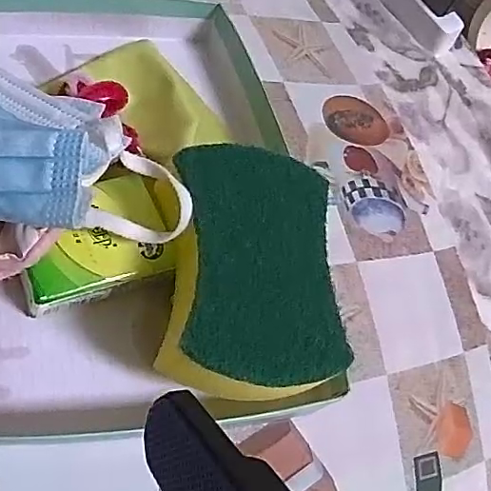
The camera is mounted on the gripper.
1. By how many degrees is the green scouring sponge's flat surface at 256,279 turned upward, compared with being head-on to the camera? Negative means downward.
26
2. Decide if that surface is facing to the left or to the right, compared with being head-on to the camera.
Right.
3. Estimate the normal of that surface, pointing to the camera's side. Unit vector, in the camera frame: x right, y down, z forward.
[0.43, -0.44, -0.79]
